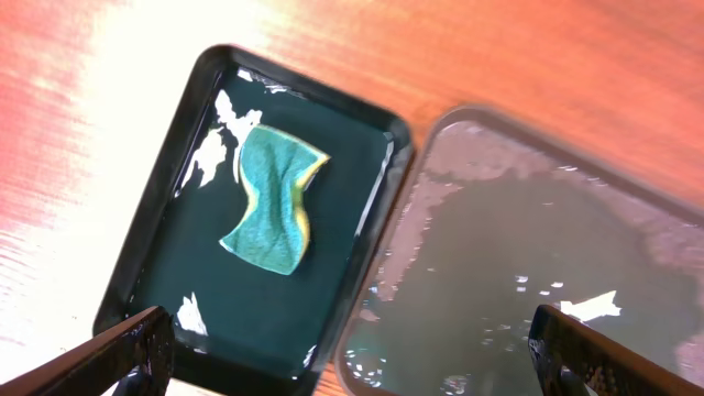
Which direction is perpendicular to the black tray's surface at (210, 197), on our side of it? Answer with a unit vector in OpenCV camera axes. (0.10, 0.03, -1.00)
